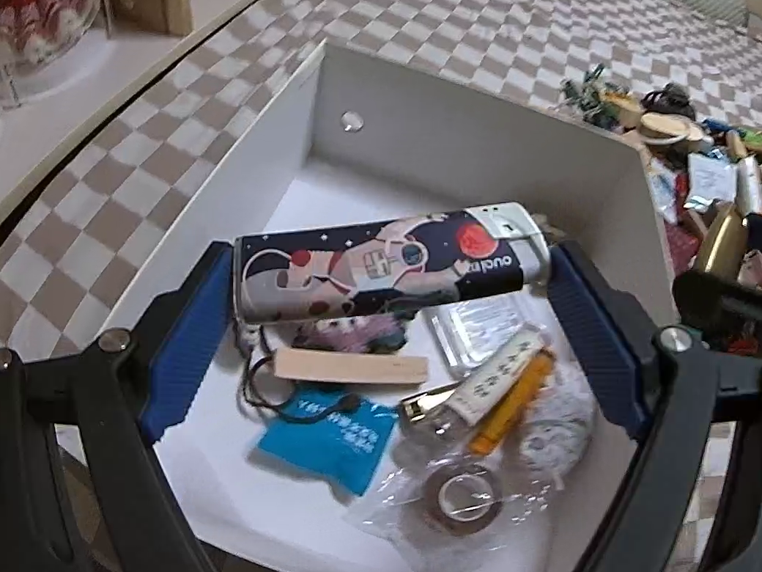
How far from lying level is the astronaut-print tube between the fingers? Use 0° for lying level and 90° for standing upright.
9 degrees.
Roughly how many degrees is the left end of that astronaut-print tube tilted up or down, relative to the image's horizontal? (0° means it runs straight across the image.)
8 degrees down.
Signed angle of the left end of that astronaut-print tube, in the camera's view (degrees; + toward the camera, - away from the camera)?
5
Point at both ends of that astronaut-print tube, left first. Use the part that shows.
(232,283) and (546,239)
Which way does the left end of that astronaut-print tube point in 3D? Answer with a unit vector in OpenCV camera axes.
x=-0.99, y=0.14, z=-0.06
